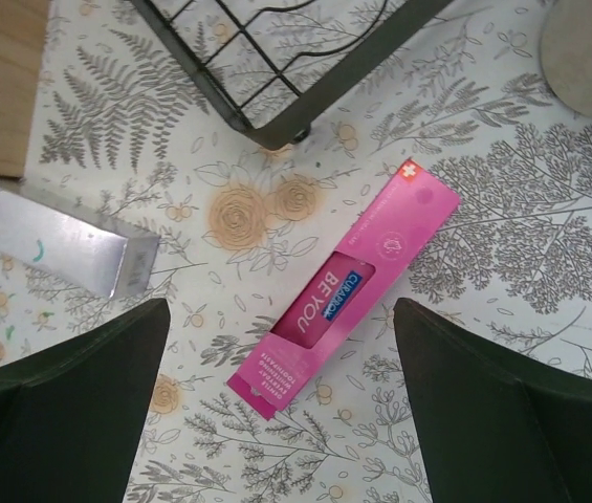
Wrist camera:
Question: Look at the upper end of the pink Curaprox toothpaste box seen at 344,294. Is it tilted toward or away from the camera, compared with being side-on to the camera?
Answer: toward the camera

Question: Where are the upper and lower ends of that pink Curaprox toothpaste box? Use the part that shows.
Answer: 439,181 and 250,405

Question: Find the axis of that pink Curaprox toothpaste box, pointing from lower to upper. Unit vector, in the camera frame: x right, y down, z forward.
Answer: [0.60, -0.77, -0.21]

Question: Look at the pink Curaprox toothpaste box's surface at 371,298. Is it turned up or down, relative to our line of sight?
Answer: down

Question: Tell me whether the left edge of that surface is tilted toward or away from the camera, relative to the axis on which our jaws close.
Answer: away from the camera

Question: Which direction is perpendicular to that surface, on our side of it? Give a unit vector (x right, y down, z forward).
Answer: [-0.20, 0.07, -0.98]

